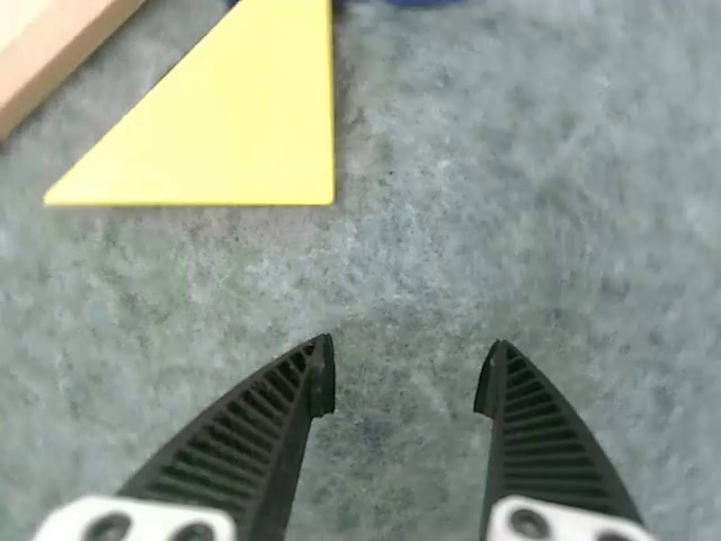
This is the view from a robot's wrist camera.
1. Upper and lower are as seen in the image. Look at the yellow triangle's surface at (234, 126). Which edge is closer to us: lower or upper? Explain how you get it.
Normal (right, down, forward): [0.16, -0.11, -0.98]
Result: The lower edge.
